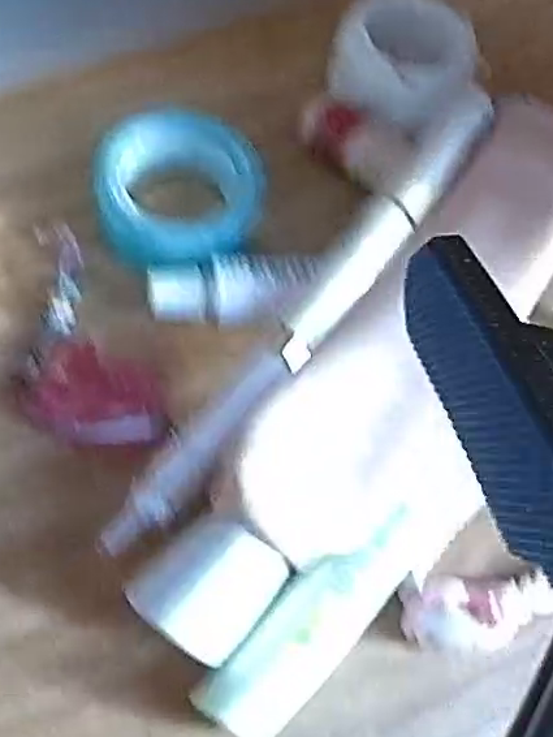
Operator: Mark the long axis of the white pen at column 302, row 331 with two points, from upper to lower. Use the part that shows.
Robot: column 484, row 92 and column 99, row 549
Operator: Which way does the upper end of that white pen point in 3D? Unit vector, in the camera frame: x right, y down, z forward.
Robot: x=0.63, y=-0.75, z=0.20
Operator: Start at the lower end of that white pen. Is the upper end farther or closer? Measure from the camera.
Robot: Farther
